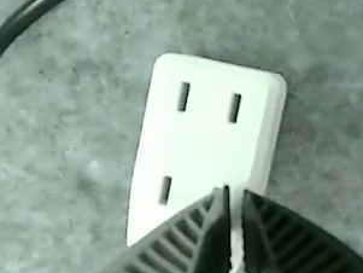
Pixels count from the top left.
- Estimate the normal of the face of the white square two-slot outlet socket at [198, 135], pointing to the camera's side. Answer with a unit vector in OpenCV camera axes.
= (-0.35, 0.06, -0.93)
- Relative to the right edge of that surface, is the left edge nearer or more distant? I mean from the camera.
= More distant.
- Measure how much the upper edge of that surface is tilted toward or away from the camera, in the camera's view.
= Toward by 3°.
